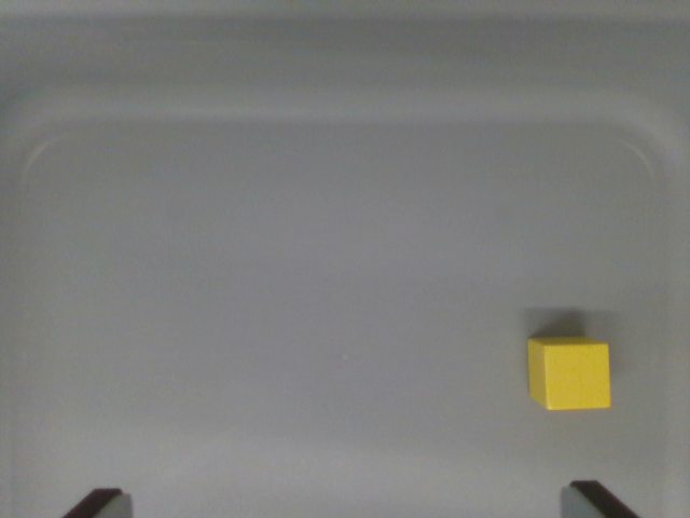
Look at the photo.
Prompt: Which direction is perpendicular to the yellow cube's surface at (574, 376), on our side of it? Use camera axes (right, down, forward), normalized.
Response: (-0.01, -0.01, -1.00)

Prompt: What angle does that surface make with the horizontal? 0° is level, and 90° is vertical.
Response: 1 degree

